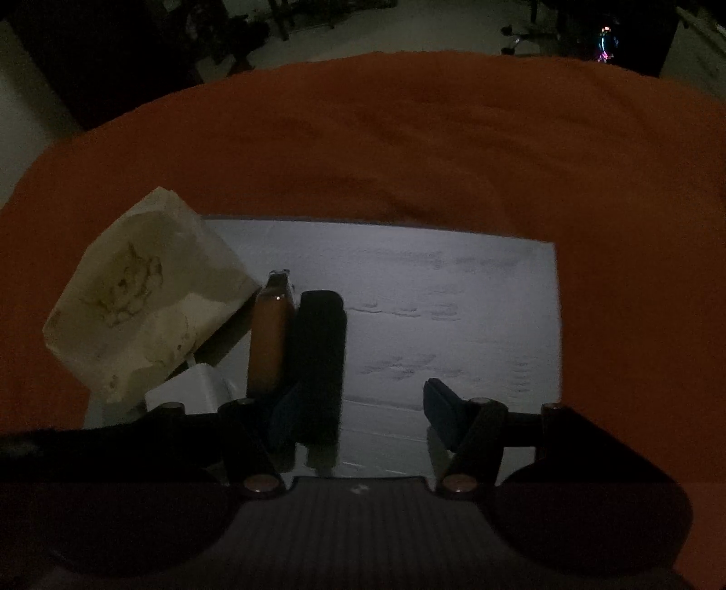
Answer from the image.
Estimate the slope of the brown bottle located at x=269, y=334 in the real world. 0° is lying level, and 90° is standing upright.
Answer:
3 degrees.
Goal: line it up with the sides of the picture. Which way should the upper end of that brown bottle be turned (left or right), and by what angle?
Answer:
Turn it 8 degrees left.
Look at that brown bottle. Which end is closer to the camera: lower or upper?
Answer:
Lower.
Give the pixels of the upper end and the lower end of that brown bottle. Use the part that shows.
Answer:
x=280, y=269 and x=261, y=399
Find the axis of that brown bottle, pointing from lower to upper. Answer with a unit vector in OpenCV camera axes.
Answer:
[0.04, -0.88, 0.48]
